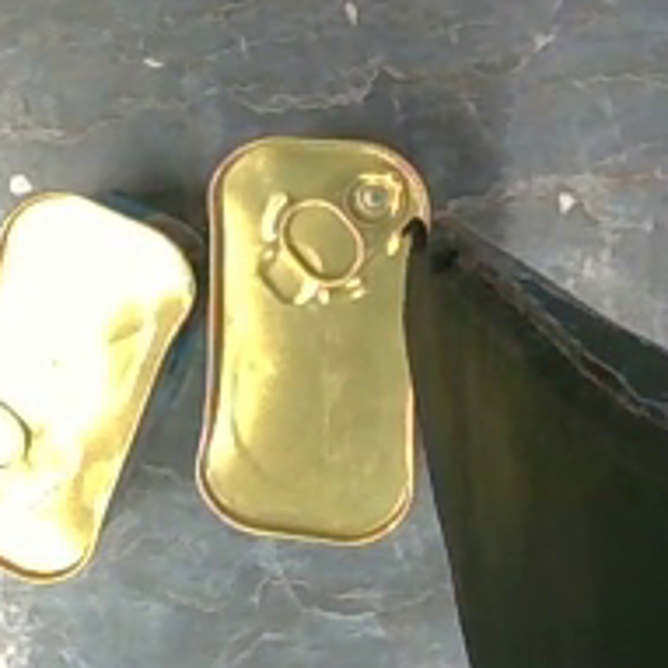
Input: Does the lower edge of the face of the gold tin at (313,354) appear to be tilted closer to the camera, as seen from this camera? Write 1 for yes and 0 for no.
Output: 0
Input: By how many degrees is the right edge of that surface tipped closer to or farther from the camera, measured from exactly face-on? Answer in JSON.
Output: {"direction": "closer", "degrees": 8}
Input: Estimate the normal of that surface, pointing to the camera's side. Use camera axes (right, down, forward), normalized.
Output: x=-0.12, y=0.14, z=-0.98
